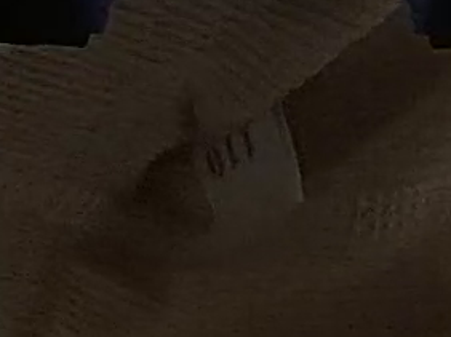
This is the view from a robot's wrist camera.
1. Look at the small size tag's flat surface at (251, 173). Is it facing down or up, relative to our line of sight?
down
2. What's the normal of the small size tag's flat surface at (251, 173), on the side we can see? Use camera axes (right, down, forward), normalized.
[0.16, 0.37, -0.92]
